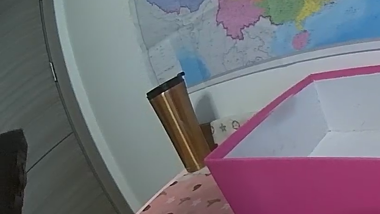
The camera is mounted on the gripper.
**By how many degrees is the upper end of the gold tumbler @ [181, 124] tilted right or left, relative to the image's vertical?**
left by 24 degrees

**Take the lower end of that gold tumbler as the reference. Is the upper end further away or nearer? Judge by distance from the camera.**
nearer

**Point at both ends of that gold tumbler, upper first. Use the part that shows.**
[163, 81] and [202, 168]

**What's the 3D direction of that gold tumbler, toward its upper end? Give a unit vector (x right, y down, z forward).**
(-0.42, -0.89, -0.18)

